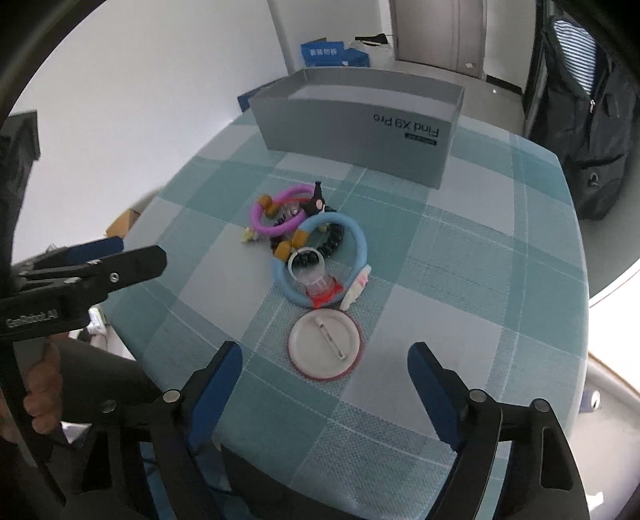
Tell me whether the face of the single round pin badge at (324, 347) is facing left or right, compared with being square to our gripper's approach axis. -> left
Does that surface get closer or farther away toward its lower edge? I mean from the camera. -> closer
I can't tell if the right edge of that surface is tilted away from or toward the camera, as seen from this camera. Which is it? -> toward
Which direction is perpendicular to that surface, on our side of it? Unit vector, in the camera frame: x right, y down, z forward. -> (-0.18, -0.49, -0.85)
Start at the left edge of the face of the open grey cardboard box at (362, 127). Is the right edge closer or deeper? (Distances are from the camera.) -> closer
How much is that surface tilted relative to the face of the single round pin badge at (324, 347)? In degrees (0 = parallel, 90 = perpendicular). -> 90 degrees
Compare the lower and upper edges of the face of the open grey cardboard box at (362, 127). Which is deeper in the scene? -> lower
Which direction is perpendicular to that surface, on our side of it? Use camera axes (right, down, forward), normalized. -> (-0.50, 0.79, -0.35)
